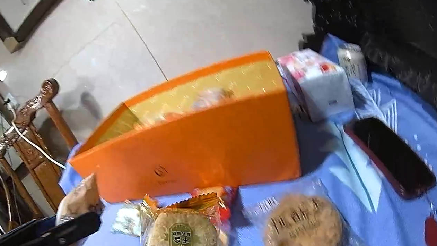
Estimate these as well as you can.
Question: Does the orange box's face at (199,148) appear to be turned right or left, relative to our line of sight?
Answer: left

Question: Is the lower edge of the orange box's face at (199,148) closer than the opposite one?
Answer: nope

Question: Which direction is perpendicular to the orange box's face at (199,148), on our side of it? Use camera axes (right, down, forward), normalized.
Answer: [-0.13, 0.50, -0.85]

